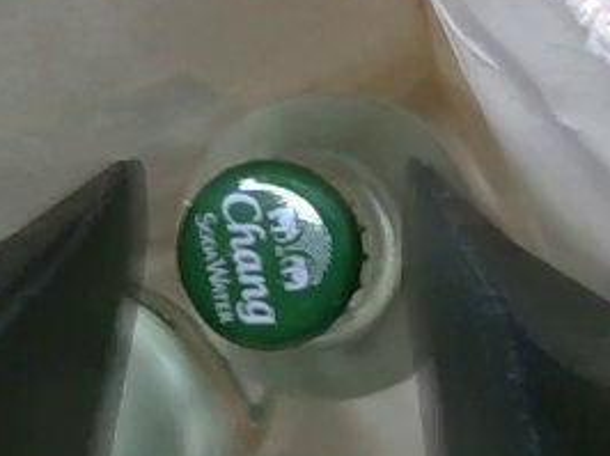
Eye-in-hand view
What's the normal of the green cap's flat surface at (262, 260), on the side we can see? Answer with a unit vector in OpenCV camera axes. [-0.12, 0.09, -0.99]
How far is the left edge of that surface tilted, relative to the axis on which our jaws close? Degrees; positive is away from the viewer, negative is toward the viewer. 6
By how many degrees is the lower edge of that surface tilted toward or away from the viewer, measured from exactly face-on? 7 degrees away
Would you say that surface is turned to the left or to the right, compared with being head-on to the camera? Left
